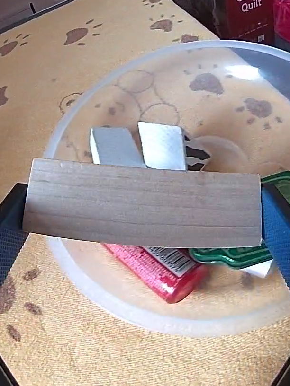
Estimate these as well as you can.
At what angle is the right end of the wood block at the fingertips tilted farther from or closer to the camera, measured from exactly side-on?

0°.

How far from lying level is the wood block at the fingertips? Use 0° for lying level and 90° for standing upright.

16°.

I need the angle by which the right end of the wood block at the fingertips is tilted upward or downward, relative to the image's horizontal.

Down by 5°.

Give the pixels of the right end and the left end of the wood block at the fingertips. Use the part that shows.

column 262, row 213 and column 26, row 192

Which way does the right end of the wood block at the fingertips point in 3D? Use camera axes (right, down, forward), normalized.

(1.00, 0.09, 0.00)

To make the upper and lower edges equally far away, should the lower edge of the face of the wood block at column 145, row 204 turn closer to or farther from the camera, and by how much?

Turn it farther from the camera by 7°.

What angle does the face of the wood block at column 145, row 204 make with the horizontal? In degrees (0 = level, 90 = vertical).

24°.

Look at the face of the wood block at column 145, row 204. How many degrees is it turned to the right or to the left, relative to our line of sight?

Right by 1°.

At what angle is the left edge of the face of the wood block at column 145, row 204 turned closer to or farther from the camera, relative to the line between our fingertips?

Closer by 1°.

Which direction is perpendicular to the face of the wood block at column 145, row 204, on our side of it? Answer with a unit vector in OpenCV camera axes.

(0.02, -0.16, -0.99)

